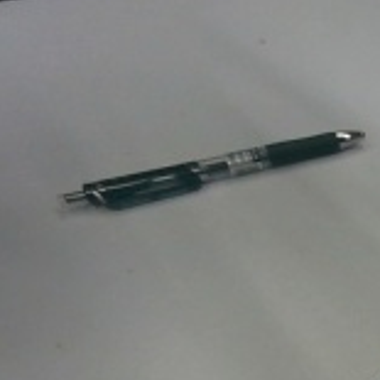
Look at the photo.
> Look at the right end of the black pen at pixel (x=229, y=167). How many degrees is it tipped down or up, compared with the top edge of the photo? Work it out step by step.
Ends: right (x=364, y=134); left (x=66, y=206)
Result: 14 degrees up
